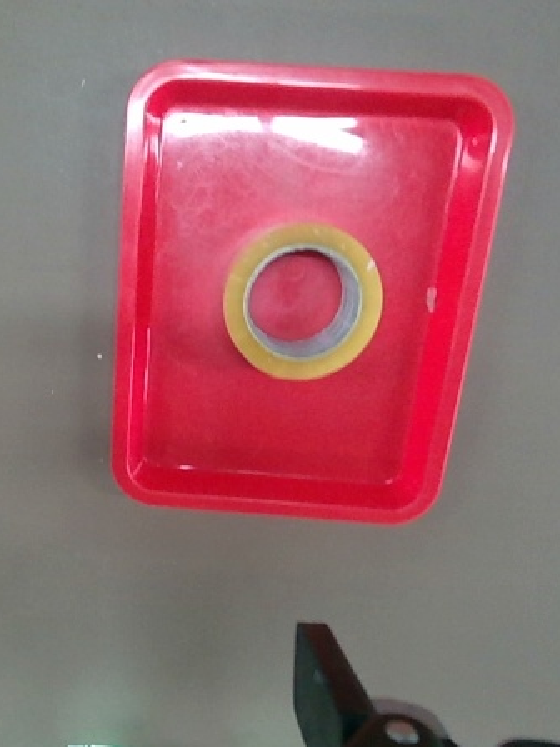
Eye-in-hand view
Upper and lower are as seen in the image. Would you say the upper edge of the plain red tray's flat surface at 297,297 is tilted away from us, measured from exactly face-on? nope
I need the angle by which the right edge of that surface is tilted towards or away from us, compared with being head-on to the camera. away by 8°
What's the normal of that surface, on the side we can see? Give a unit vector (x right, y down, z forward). (0.11, 0.25, -0.96)
